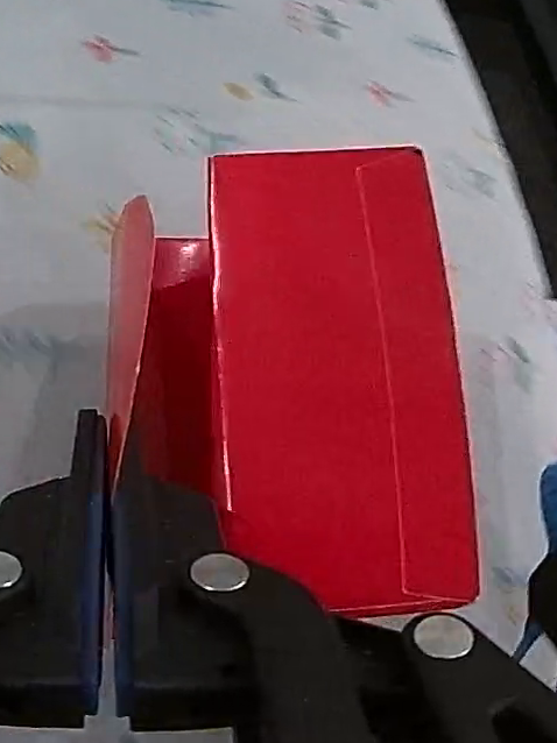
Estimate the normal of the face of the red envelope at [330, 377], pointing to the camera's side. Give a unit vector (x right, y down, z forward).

[0.12, -0.25, -0.96]

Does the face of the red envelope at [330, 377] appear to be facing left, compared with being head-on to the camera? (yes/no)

no

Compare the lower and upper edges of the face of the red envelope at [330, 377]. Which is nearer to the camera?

the lower edge

